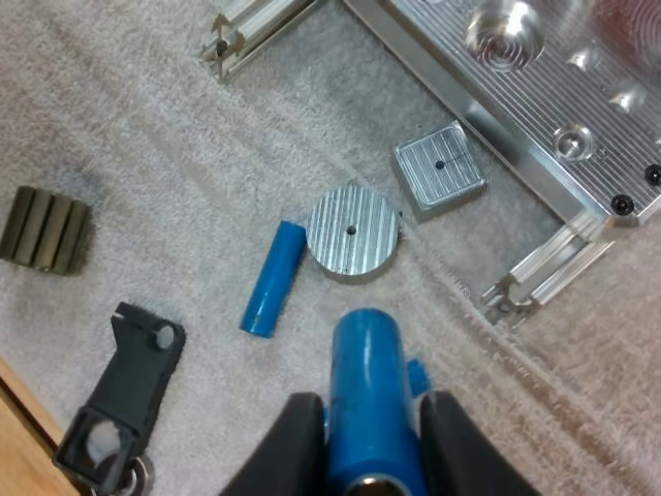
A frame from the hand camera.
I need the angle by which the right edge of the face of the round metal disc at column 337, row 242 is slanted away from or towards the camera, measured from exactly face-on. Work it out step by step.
Normal (right, down, forward): (-0.08, -0.23, -0.97)
Result: Towards the camera by 4 deg
